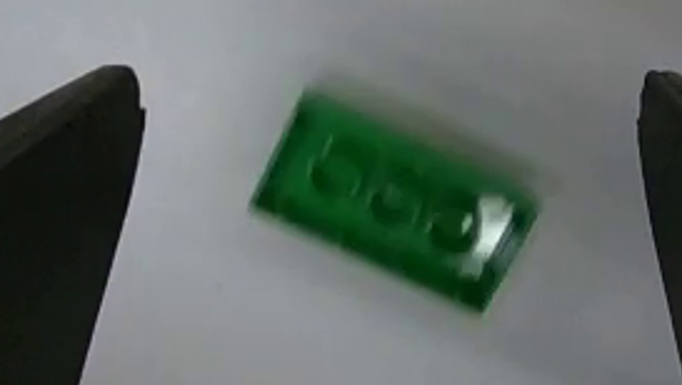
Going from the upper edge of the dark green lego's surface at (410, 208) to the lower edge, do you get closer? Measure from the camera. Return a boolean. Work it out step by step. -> Normal (right, down, forward): [-0.09, 0.28, -0.96]
Result: false
